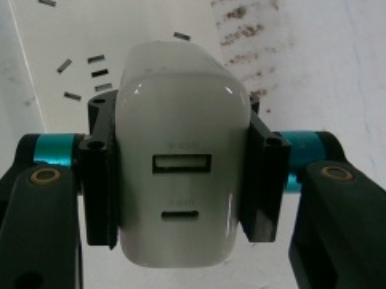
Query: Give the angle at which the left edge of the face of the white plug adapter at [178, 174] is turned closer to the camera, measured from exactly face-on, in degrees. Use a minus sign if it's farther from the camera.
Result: 8
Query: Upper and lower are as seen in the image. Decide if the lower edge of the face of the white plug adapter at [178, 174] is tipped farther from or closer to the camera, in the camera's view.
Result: Farther.
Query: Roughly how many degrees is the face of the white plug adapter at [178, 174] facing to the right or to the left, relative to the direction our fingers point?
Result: 1° right.
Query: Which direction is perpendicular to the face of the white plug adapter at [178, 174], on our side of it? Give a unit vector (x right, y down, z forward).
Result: x=0.17, y=0.33, z=-0.93
